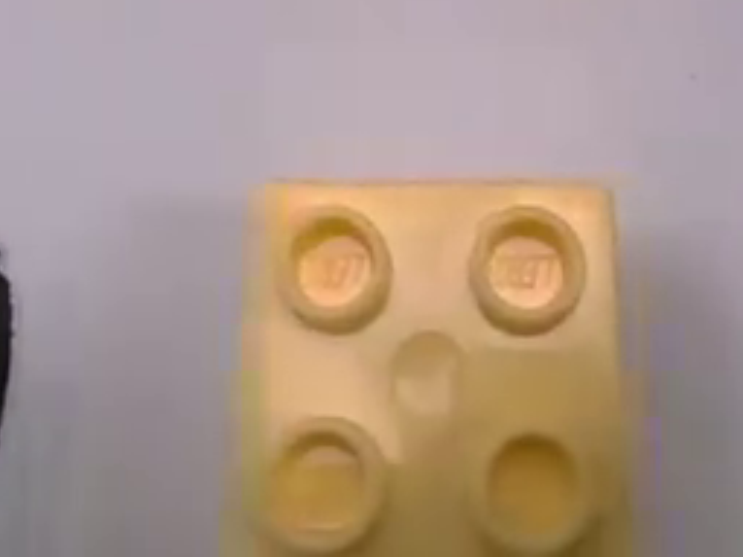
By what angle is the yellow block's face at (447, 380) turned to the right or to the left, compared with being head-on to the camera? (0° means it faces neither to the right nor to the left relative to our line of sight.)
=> Left by 2°
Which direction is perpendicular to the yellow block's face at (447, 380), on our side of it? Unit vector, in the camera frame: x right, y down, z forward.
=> x=-0.09, y=-0.06, z=-0.99
